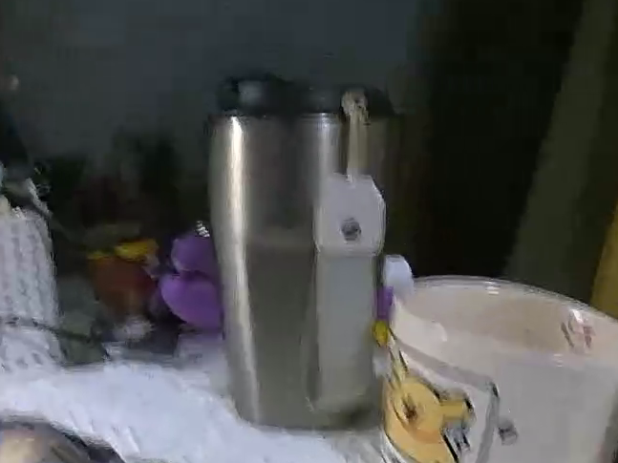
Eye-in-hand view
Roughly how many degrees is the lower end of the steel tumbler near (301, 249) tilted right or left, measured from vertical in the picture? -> 0 degrees
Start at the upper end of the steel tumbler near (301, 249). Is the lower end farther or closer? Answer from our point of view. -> farther
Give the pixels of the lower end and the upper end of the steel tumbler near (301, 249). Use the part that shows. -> (301, 431) and (304, 72)
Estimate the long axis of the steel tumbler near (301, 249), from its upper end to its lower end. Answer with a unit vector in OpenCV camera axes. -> [0.00, 0.99, 0.11]
